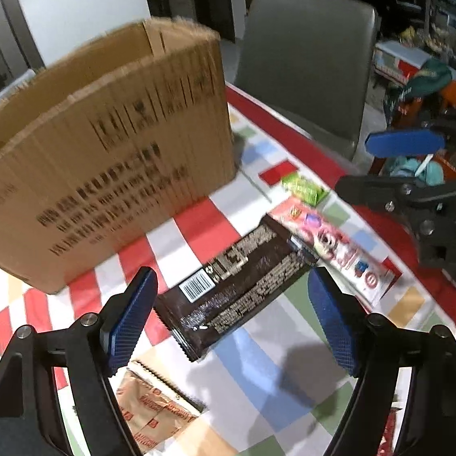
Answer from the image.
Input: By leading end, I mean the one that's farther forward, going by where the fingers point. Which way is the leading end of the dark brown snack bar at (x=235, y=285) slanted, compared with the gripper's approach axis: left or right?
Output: Right
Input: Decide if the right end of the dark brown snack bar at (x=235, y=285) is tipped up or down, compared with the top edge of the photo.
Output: Up
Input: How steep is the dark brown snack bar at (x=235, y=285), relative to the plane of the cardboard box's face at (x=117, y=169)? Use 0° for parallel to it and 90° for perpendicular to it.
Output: 4 degrees
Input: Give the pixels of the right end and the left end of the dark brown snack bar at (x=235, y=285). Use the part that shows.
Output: (x=297, y=232) and (x=170, y=334)
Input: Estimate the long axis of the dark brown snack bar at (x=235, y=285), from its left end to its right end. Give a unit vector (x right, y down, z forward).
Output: x=0.78, y=-0.59, z=0.22
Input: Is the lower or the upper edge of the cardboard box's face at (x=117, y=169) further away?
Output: The lower edge
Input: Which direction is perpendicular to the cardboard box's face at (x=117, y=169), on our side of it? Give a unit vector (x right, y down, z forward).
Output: x=0.56, y=0.71, z=-0.42
